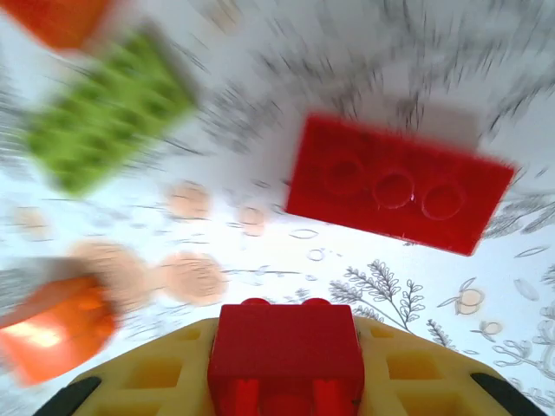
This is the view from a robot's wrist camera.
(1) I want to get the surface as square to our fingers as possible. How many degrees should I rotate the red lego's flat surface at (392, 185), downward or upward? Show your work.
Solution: Normal (right, down, forward): [-0.11, 0.39, -0.91]
Fingers: [0.00, -0.42, 0.91]
Result: Turn it 2 deg downward.
